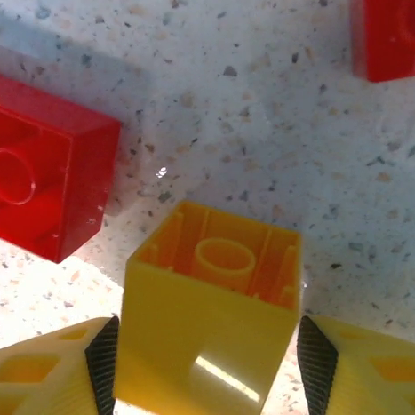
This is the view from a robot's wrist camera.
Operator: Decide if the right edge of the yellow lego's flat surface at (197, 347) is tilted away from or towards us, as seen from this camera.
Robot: Towards.
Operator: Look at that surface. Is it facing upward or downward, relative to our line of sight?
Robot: Down.
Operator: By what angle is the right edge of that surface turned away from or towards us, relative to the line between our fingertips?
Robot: 14 degrees towards.
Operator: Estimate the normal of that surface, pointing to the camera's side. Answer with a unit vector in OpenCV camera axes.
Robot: (-0.25, 0.35, -0.90)
